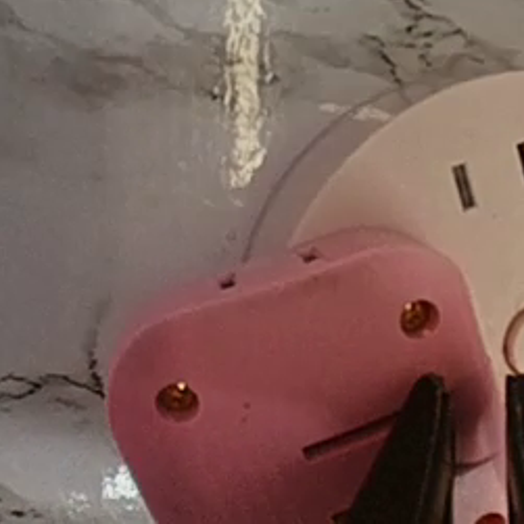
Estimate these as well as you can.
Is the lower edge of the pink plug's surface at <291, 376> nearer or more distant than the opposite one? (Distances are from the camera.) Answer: more distant
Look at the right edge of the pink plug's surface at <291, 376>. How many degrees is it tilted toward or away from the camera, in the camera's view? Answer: 12° away
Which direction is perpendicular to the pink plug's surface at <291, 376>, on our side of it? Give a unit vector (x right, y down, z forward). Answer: (0.15, 0.19, -0.97)
